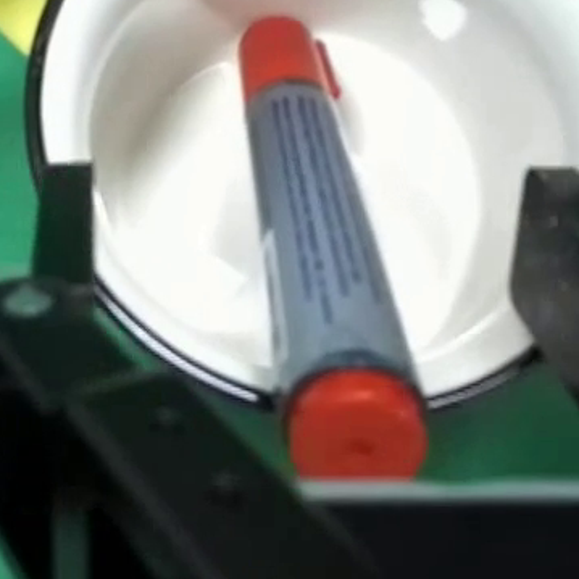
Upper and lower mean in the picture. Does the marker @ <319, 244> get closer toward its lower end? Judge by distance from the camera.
yes

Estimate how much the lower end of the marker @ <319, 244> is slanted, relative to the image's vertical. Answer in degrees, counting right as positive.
11

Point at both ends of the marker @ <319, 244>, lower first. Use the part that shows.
<366, 486> and <274, 15>

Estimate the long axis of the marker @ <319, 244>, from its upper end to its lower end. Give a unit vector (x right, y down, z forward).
[0.09, 0.66, -0.74]

